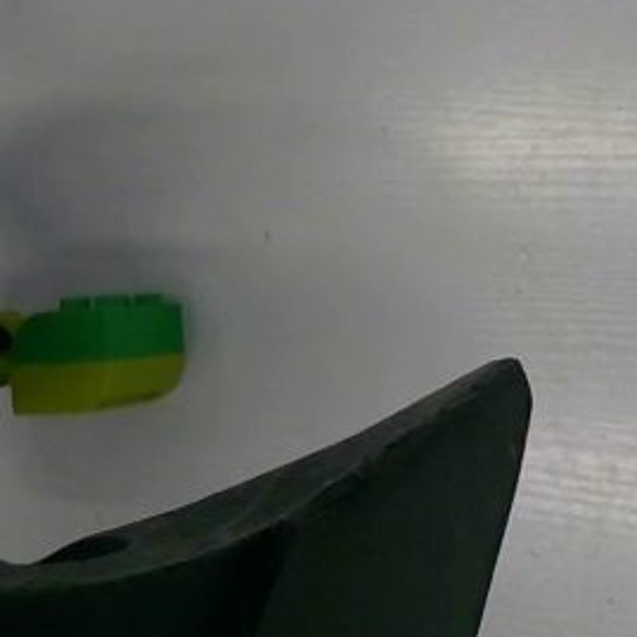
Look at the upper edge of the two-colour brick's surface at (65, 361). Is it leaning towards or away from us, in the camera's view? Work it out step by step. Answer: Normal (right, down, forward): x=-0.63, y=0.07, z=-0.77
Result: Towards us
